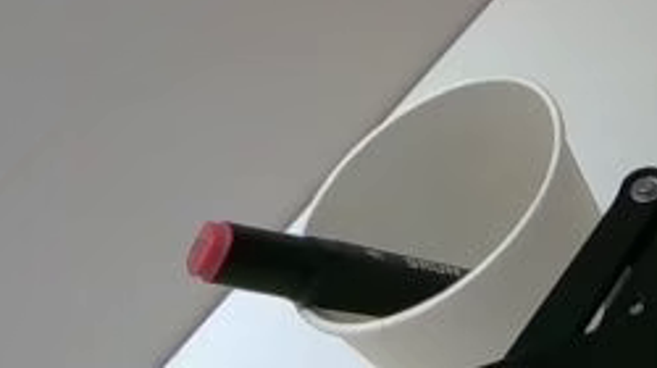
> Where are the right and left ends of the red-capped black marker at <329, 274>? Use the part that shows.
<460, 296> and <190, 252>
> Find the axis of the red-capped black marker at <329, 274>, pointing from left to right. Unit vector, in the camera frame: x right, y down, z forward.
(0.90, 0.25, 0.36)
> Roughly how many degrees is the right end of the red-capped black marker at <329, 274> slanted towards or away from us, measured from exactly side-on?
22° away
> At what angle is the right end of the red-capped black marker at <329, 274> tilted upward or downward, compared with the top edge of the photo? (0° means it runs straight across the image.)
9° down
